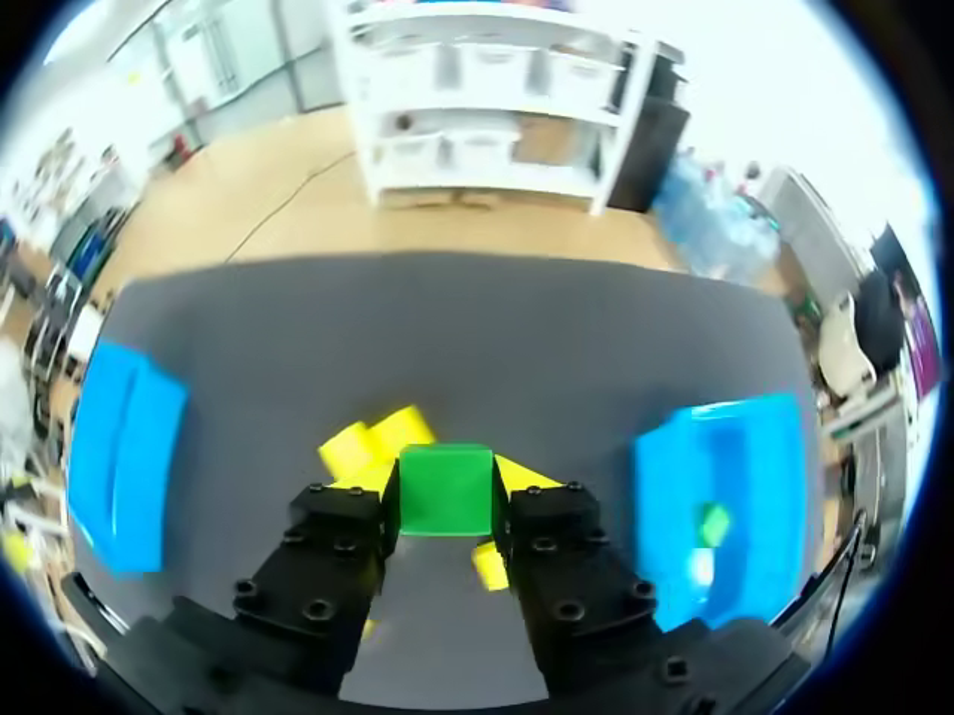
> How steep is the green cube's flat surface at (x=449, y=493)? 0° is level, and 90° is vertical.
15 degrees
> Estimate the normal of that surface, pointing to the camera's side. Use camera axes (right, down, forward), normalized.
(0.06, -0.16, -0.98)
